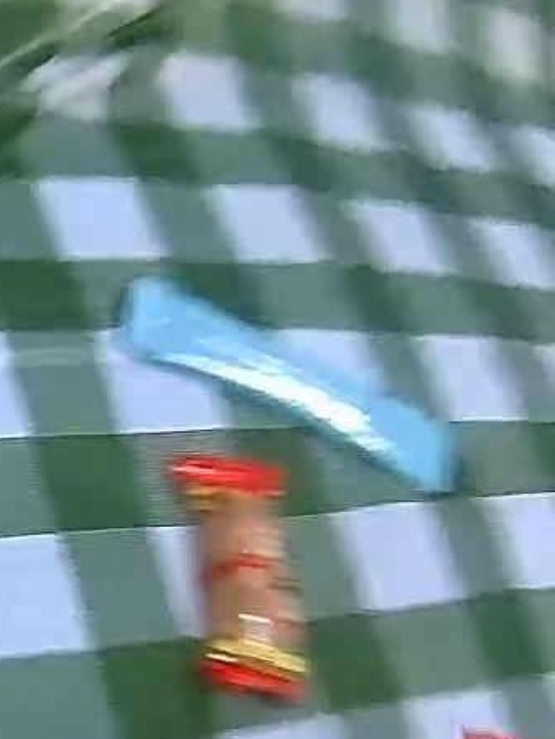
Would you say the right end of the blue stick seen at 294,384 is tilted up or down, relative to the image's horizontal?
Down
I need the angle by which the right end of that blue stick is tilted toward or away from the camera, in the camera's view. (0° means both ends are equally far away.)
Away by 18°
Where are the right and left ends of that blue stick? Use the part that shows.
458,474 and 126,300
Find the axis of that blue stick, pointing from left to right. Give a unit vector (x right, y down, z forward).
(0.86, 0.42, 0.28)
